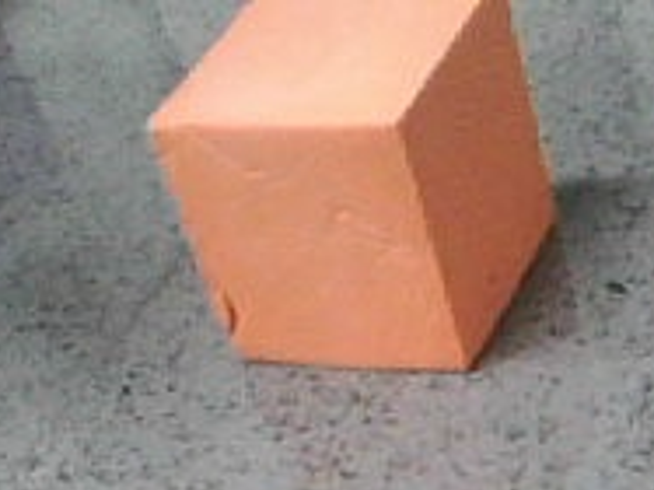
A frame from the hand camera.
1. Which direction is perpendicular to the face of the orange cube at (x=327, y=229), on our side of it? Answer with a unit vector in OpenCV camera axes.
x=-0.47, y=0.54, z=-0.70
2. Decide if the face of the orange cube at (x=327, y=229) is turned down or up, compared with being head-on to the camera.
down
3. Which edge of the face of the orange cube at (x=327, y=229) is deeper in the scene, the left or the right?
left
